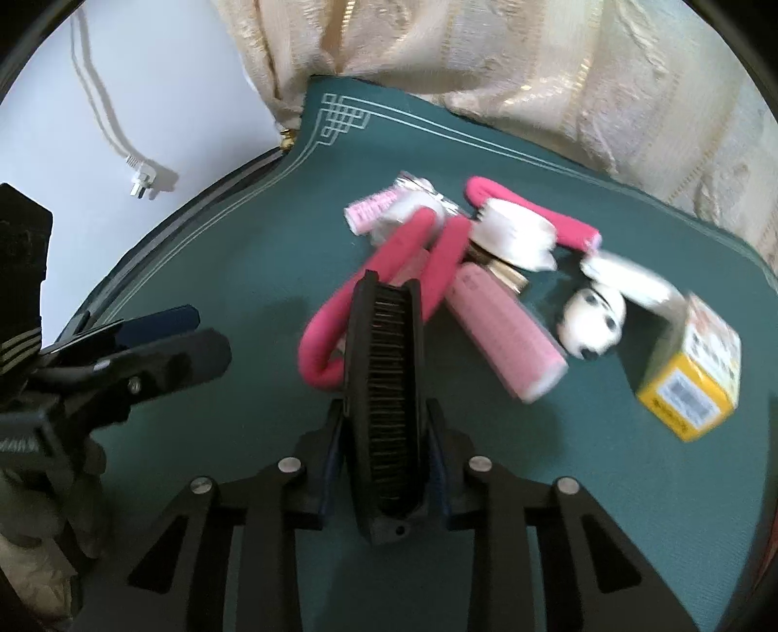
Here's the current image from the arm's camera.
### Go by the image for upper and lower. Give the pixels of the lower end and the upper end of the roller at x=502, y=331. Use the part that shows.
x=546, y=392 and x=453, y=272

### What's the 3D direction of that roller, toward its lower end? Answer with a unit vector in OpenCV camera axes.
(0.41, 0.70, -0.59)

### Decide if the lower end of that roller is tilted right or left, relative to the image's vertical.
right

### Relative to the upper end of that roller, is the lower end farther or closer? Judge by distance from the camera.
closer

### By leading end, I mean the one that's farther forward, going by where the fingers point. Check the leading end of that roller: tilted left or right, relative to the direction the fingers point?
left

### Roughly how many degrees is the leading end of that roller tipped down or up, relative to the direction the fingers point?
up by 37°

